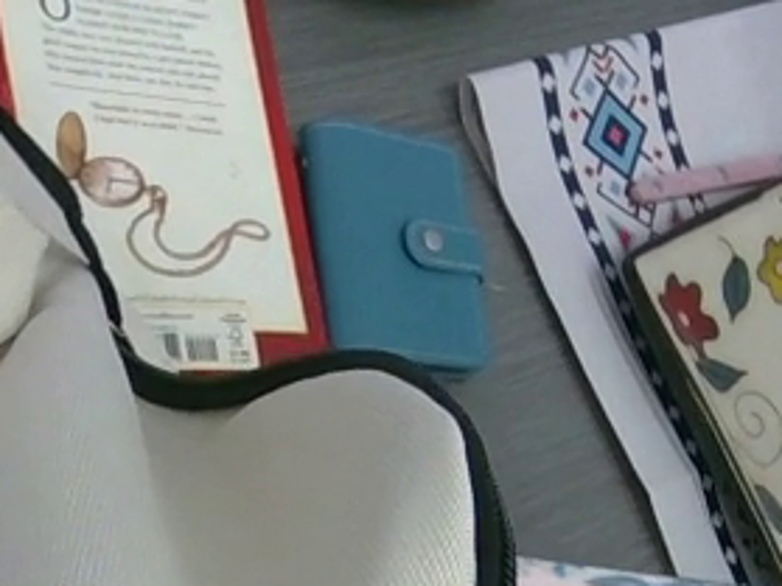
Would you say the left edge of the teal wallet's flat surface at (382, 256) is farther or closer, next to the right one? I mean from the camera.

Closer

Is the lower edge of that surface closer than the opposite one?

Yes

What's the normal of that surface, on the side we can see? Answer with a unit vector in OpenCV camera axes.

x=0.49, y=-0.45, z=-0.75

